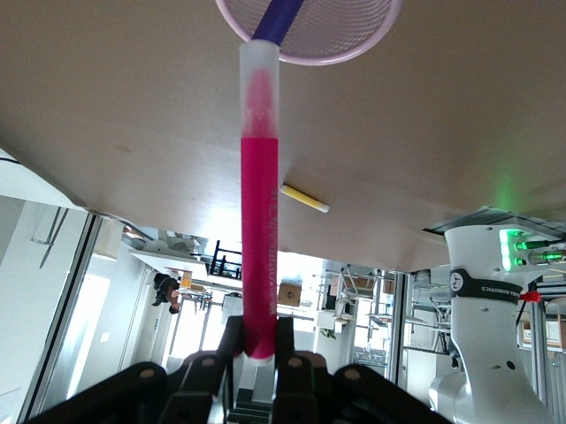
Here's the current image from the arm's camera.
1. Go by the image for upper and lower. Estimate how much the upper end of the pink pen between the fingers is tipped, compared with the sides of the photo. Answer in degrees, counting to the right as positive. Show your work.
Ends: upper (x=257, y=40); lower (x=261, y=364)
Result: -1
